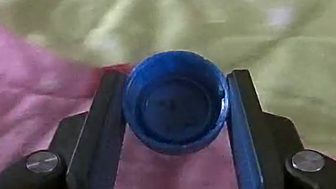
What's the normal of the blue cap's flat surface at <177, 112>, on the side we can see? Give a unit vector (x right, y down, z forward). (-0.08, -0.20, -0.98)
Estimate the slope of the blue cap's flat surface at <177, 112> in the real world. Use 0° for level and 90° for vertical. 14°
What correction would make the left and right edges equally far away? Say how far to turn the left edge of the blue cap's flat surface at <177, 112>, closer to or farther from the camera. turn it 3° closer to the camera
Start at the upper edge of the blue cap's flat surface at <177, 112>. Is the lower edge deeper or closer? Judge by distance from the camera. closer
